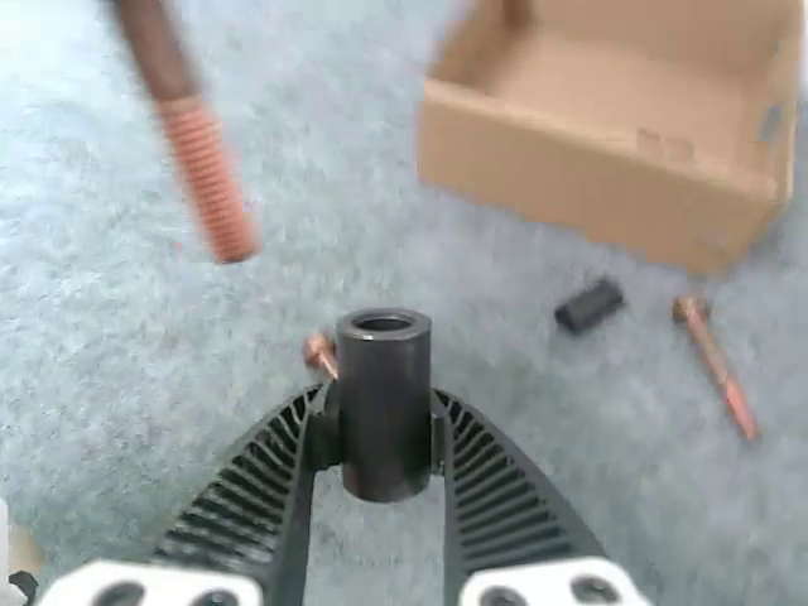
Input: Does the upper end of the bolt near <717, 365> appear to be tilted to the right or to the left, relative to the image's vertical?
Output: to the left
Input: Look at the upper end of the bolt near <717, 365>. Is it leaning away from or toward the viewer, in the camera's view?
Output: away from the viewer
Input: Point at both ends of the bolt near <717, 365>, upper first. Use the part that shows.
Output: <682, 295> and <754, 439>
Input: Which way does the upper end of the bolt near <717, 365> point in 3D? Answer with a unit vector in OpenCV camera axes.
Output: [-0.21, -0.86, 0.46]
